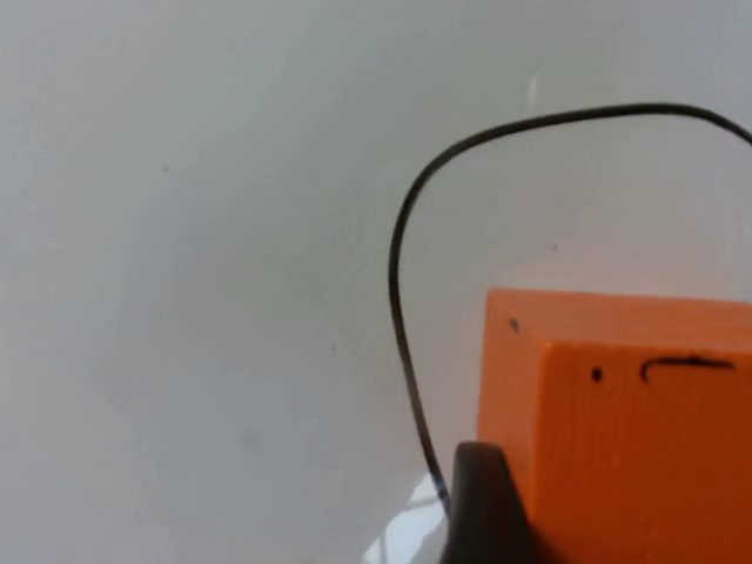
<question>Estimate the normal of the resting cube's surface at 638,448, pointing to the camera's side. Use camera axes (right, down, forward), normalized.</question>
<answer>x=-0.06, y=0.05, z=-1.00</answer>
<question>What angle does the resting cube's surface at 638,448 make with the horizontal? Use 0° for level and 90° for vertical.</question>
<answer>3 degrees</answer>
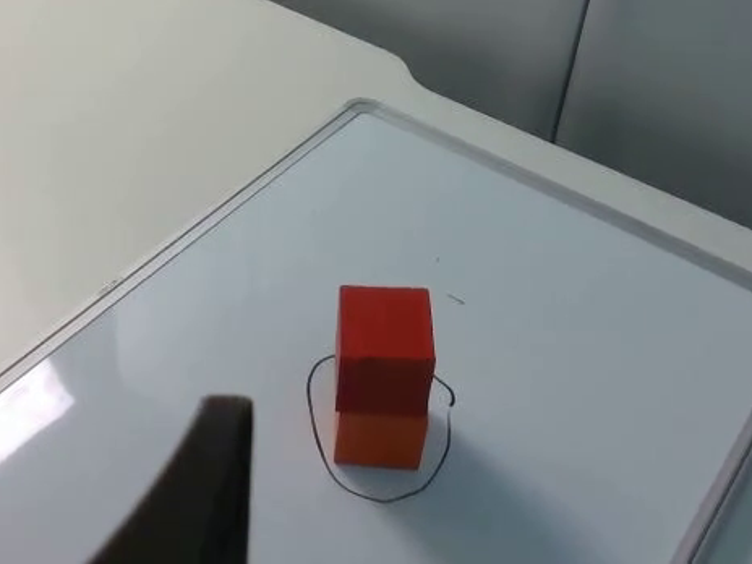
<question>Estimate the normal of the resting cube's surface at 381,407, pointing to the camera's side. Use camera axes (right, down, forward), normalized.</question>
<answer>x=-0.04, y=0.71, z=-0.70</answer>
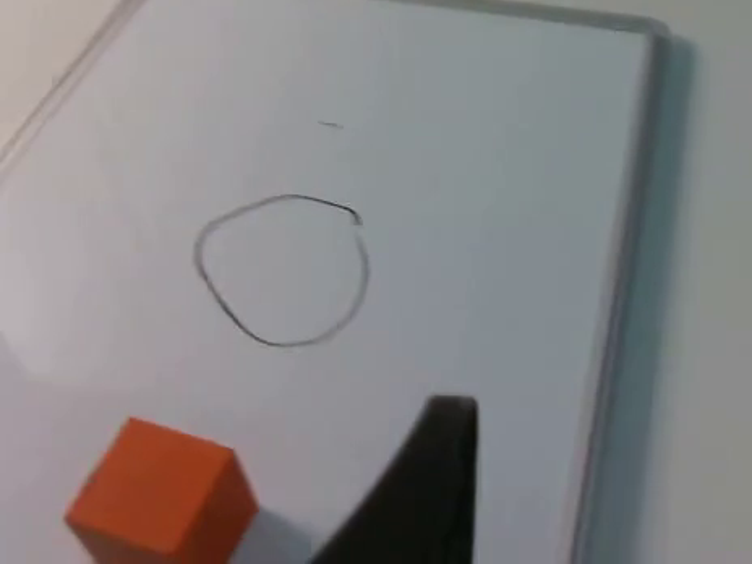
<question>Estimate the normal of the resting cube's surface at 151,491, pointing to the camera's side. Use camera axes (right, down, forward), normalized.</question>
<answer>x=-0.11, y=-0.63, z=-0.77</answer>
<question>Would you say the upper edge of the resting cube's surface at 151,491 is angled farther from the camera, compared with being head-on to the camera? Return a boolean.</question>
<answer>true</answer>
